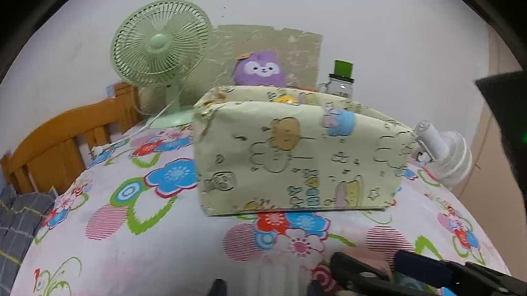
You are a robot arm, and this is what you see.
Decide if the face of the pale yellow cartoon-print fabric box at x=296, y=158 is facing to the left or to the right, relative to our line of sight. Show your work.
Normal (right, down, forward): x=0.15, y=0.43, z=-0.89
Result: Right

